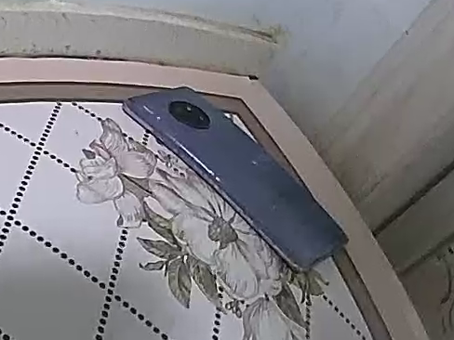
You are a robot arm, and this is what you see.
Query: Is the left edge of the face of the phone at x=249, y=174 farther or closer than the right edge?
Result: Closer.
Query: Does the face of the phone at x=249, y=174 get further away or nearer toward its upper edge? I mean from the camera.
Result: Further away.
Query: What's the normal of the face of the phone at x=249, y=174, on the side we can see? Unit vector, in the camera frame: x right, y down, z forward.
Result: x=0.48, y=-0.67, z=-0.56
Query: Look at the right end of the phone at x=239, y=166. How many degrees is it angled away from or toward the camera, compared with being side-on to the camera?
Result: 14 deg toward.
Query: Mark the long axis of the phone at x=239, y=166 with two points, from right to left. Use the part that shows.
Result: x=327, y=260 and x=141, y=83
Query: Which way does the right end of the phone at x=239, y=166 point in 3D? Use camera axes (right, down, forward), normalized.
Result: x=0.68, y=0.69, z=-0.24
